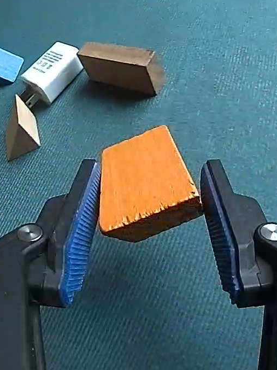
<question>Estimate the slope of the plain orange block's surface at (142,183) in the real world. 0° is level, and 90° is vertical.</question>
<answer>14 degrees</answer>
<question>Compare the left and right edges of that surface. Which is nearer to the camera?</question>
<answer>right</answer>
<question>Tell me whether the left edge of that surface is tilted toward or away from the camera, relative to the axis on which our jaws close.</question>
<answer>away</answer>
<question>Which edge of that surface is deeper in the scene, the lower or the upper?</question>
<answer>upper</answer>
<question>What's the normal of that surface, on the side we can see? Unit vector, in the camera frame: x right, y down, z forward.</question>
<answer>x=-0.30, y=-0.63, z=-0.72</answer>
